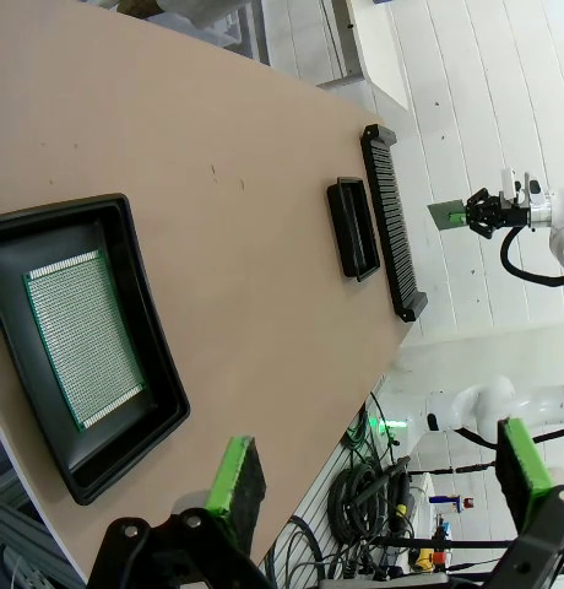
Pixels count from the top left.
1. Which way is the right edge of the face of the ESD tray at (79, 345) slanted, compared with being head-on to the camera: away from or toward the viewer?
Away from the viewer
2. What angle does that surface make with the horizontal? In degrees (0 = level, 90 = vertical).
1 deg
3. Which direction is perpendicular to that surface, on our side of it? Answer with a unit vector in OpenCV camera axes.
[0.86, -0.14, -0.49]
